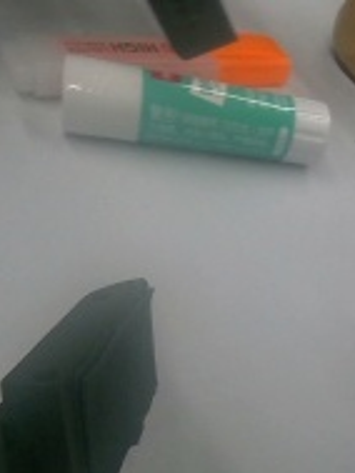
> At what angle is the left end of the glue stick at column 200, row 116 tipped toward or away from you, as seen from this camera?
toward by 10°
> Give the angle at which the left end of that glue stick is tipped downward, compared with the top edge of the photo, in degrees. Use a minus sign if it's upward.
-9
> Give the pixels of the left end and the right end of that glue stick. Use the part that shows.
column 62, row 94 and column 326, row 136
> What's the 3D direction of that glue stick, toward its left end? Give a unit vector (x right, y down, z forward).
[-0.99, -0.07, -0.15]
